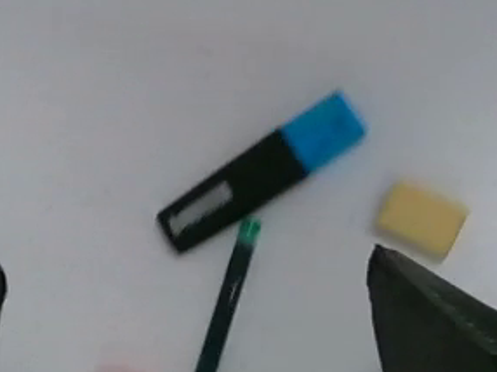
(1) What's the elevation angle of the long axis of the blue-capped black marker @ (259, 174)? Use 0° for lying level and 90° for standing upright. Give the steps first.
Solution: Ends: left (166, 237); right (353, 111)
Axis, right to left (right, down, forward): [-0.82, 0.56, 0.11]
Up: [-0.26, -0.26, -0.93]
Result: 2°
